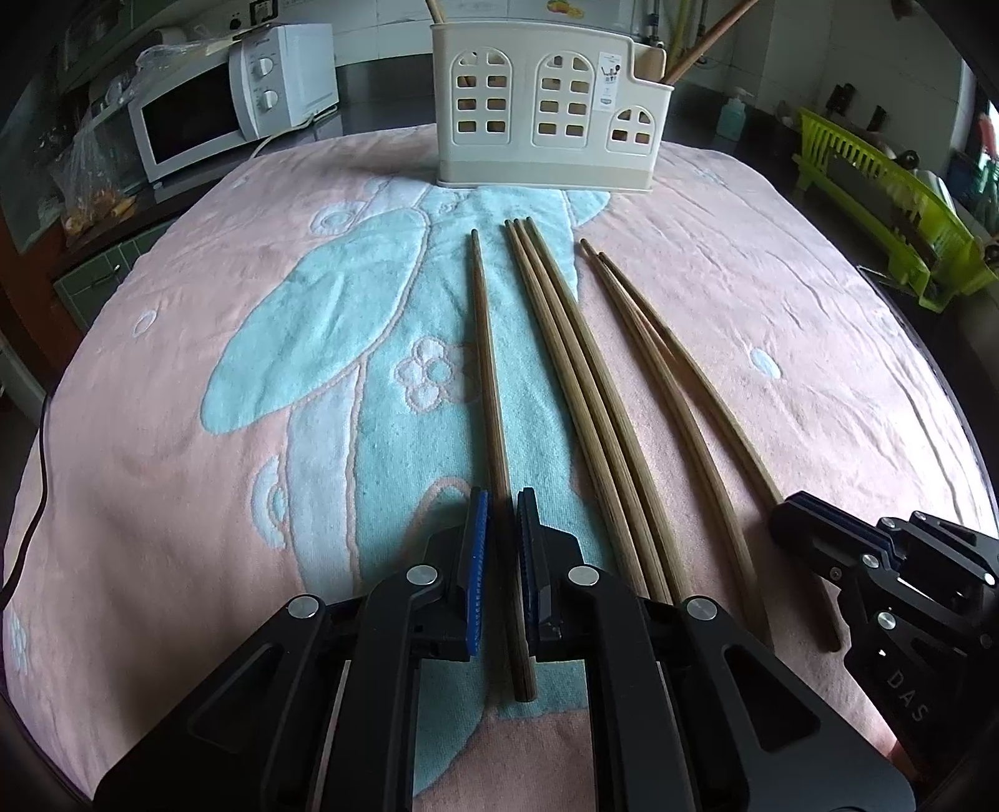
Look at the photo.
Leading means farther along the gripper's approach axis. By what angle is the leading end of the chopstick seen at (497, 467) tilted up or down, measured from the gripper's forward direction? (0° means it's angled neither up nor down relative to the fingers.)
40° up

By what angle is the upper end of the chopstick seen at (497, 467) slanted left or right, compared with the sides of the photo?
6° left

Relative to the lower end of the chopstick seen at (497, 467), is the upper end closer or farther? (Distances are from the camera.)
farther

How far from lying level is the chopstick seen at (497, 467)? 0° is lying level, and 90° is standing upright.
1°

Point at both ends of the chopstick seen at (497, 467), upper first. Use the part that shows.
(473, 230) and (524, 702)

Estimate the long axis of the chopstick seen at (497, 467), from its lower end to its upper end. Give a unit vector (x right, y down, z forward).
[-0.10, -0.82, 0.56]

